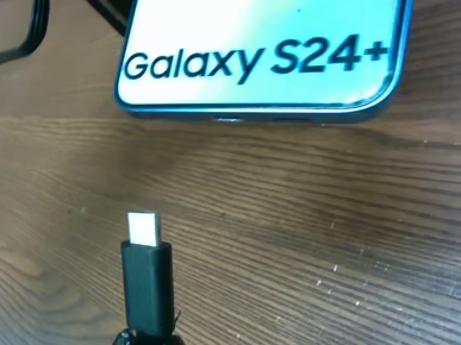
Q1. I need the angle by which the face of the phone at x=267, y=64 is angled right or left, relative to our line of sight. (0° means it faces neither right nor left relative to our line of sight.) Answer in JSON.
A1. {"direction": "left", "degrees": 16}

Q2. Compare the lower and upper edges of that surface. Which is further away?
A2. The upper edge.

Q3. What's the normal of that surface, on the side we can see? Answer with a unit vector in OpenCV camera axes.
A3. x=-0.31, y=-0.26, z=-0.91

